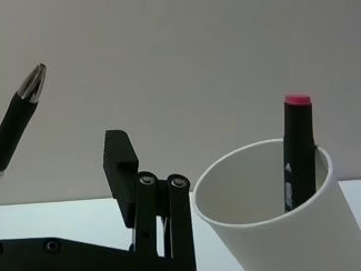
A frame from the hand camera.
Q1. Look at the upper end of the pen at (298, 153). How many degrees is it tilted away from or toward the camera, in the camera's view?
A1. 12° toward

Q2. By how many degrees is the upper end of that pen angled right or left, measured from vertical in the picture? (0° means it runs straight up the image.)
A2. 1° left

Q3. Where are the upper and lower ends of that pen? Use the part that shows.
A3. (297, 95) and (300, 214)

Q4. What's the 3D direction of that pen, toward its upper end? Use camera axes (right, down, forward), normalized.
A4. [0.03, -0.98, -0.19]

